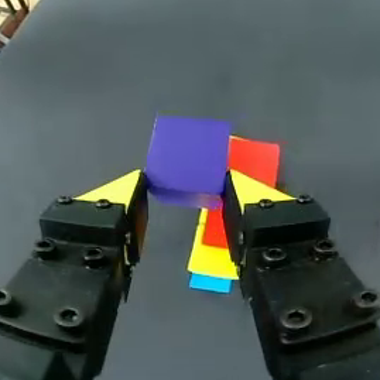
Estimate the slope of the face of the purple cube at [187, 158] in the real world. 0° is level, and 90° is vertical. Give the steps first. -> Normal (right, down, forward): x=-0.05, y=-0.20, z=-0.98
Up: x=-0.05, y=-0.22, z=-0.97
Result: 2 degrees
